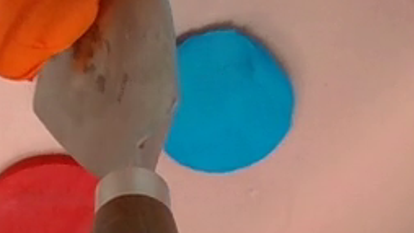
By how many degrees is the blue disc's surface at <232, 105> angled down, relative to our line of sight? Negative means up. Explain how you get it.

Normal (right, down, forward): [0.20, 0.57, -0.80]
Result: 35

